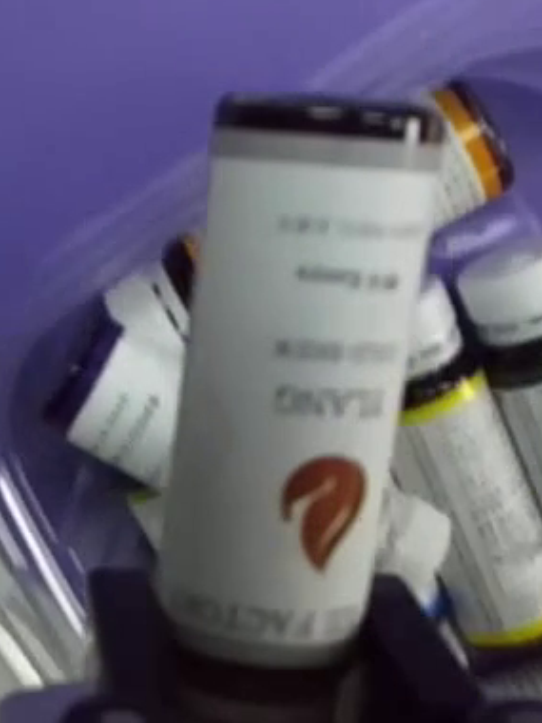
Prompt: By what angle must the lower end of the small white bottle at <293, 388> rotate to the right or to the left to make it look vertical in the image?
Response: turn it 12° to the right

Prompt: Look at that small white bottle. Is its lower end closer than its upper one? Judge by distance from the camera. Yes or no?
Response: no

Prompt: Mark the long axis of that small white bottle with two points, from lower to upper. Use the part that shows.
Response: <236, 664> and <352, 98>

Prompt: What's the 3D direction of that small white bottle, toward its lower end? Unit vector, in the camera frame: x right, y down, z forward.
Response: (-0.18, 0.97, 0.16)

